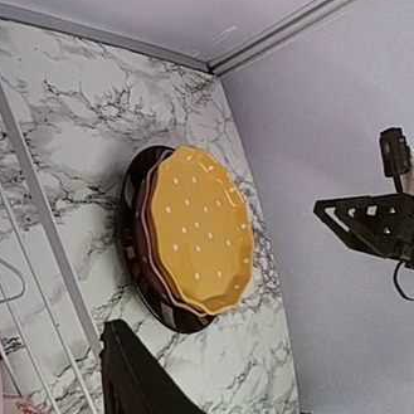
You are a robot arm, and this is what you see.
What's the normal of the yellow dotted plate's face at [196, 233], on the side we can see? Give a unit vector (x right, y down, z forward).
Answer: [0.80, -0.26, -0.55]
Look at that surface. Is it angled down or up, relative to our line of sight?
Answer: Up
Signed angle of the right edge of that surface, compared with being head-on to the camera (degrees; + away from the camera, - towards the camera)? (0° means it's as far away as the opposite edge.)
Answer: 54
